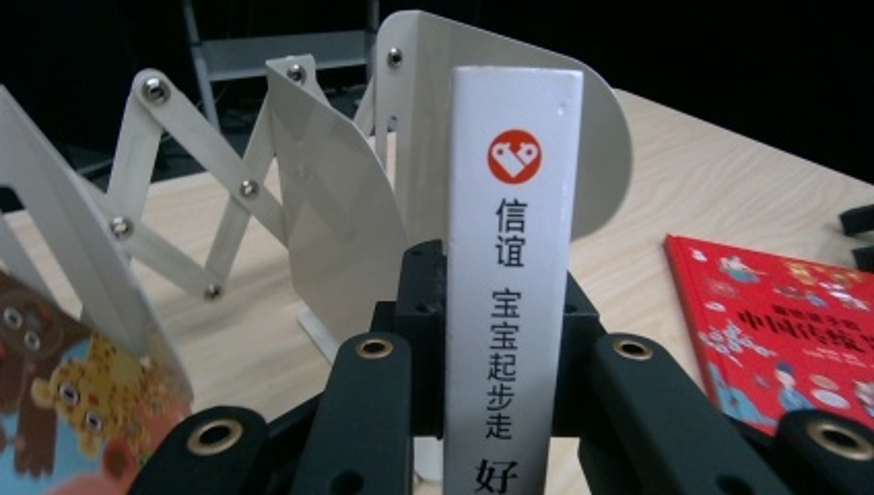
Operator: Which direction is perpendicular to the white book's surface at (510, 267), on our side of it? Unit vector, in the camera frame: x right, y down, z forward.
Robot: (-0.03, 0.27, -0.96)
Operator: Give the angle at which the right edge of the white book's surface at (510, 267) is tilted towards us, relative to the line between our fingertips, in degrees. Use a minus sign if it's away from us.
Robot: 2
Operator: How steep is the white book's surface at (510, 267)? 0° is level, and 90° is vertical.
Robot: 70°
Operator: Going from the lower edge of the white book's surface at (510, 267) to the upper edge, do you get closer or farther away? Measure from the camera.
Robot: closer
